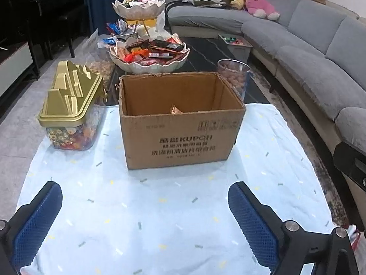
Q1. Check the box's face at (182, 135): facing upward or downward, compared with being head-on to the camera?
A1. Down

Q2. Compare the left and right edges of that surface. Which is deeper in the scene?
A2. Right

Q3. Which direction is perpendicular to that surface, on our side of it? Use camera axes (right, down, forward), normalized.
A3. x=0.20, y=0.72, z=-0.67

